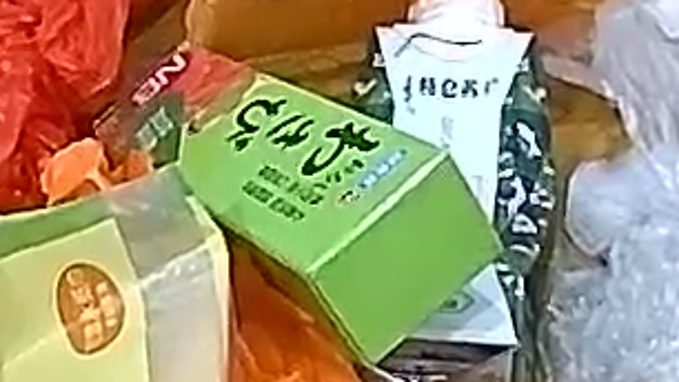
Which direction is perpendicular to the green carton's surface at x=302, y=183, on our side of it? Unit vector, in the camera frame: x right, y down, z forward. x=-0.51, y=-0.72, z=-0.47
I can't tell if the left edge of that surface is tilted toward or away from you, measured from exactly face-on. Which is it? away from me
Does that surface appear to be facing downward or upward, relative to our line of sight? upward
